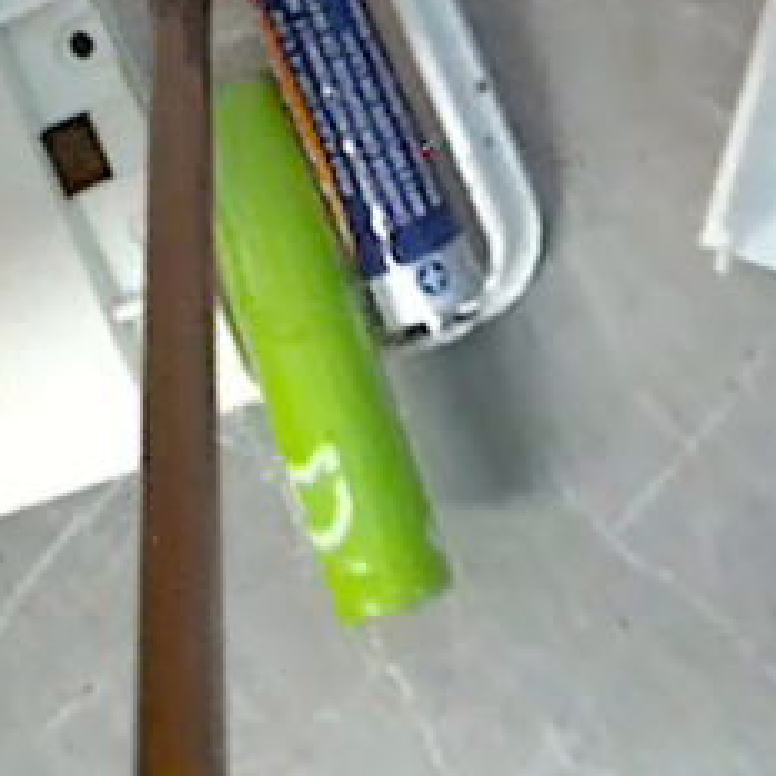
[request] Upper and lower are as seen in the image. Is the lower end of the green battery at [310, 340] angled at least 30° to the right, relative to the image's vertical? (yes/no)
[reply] No
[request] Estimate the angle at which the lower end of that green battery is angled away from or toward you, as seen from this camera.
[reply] 8° away
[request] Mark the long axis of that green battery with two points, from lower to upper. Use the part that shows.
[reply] [387, 616] and [235, 75]
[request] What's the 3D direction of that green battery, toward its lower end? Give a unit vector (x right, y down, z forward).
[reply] (0.28, 0.95, 0.17)
